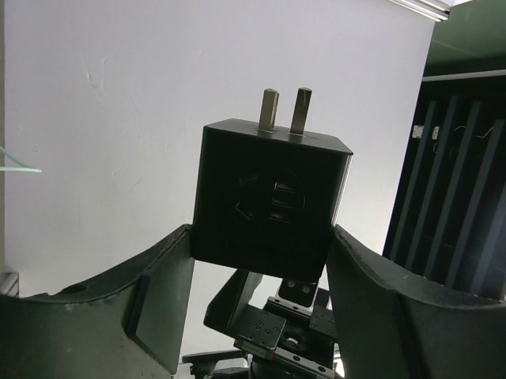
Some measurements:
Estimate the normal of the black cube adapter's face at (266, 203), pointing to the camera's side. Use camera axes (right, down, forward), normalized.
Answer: [-0.10, 0.23, -0.97]
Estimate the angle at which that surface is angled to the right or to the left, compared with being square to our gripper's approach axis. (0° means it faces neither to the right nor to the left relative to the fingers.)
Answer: 5° left
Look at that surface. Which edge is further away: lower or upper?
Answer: lower
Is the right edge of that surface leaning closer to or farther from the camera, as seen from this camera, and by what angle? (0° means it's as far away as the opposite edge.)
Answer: 4° closer
